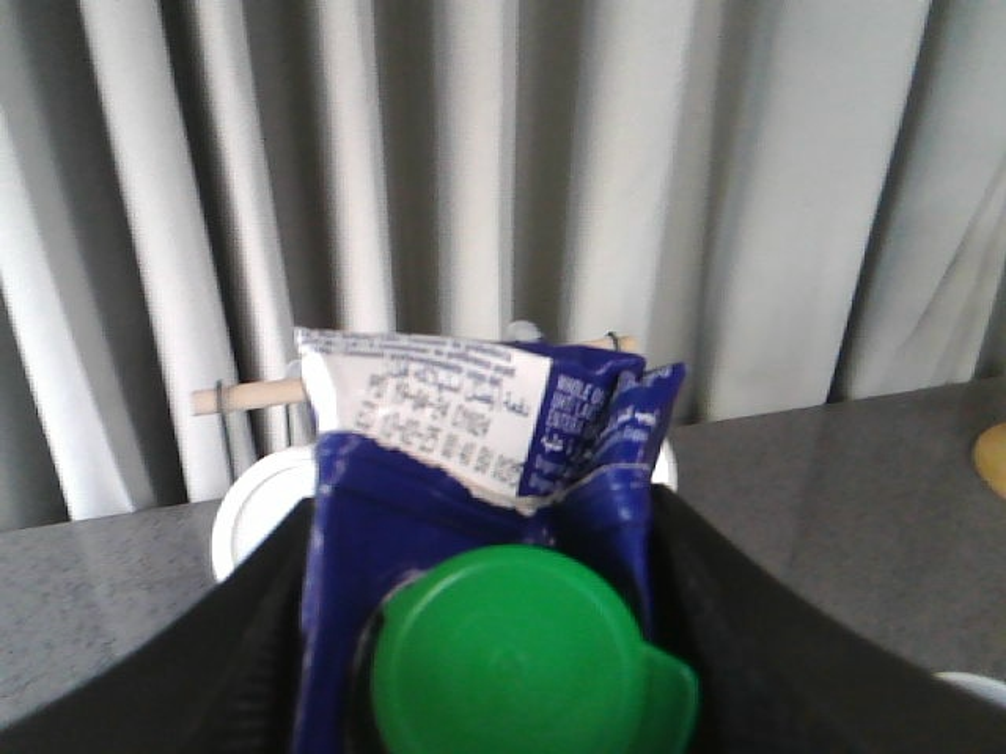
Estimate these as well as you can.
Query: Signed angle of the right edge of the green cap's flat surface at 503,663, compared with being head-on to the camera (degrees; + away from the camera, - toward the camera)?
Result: 2
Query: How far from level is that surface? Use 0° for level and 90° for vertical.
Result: 40 deg
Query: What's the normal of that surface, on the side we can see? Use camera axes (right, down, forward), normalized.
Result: x=0.04, y=-0.32, z=-0.95
